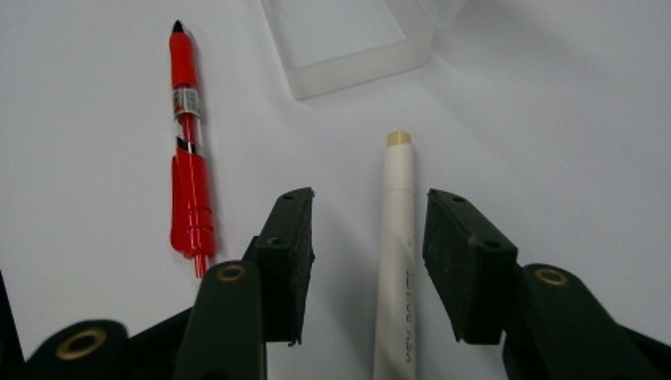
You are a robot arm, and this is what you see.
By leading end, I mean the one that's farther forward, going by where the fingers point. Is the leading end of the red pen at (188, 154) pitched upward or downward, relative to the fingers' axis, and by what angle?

45 degrees up

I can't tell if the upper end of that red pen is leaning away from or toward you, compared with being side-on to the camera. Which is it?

Away

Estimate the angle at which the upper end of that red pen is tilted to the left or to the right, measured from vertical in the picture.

4 degrees left

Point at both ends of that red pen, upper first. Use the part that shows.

(180, 21) and (197, 278)

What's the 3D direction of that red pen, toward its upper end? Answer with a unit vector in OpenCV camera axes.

x=-0.24, y=-0.87, z=0.43

